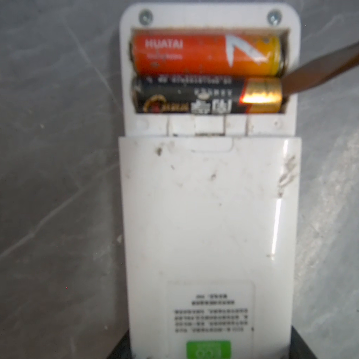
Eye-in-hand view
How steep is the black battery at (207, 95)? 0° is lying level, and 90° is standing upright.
1 degree
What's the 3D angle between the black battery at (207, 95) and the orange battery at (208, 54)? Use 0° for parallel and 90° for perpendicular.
2 degrees
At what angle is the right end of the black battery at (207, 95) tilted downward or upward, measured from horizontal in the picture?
1 degree down
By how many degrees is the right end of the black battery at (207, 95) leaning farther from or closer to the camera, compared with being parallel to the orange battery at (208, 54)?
2 degrees closer
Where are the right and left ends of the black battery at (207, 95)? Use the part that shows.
(282, 96) and (131, 94)
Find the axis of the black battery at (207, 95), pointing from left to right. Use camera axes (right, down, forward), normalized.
(0.99, 0.00, -0.13)
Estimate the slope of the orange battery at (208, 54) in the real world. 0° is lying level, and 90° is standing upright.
3 degrees
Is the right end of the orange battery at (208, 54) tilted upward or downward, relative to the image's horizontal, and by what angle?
1 degree down
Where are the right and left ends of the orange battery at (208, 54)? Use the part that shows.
(285, 55) and (131, 53)
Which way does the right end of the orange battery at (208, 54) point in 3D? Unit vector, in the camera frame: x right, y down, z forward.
(1.00, -0.02, -0.09)
